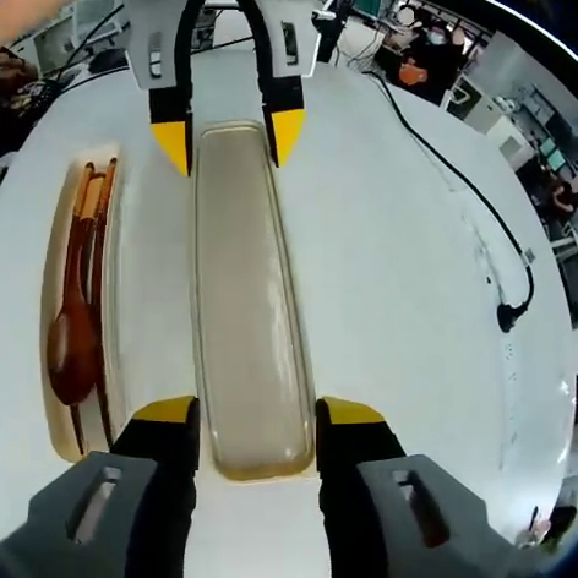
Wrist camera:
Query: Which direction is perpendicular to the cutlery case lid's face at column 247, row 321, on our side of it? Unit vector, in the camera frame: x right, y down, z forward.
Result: (0.13, -0.33, -0.94)
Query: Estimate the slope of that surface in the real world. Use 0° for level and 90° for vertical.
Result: 8°
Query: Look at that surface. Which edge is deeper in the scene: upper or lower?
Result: upper
